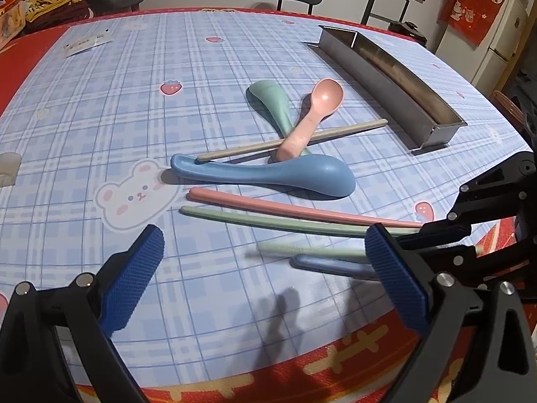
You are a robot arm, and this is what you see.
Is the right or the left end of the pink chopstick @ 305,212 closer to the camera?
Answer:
left
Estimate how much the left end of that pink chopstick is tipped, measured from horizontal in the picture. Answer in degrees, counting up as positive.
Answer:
8
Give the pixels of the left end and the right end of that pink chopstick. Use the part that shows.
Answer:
187,192 and 422,226
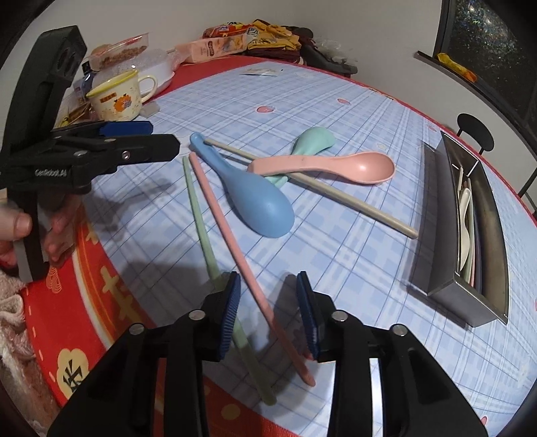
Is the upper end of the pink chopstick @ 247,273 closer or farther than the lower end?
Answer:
farther
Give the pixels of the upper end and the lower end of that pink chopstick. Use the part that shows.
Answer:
191,152 and 313,386
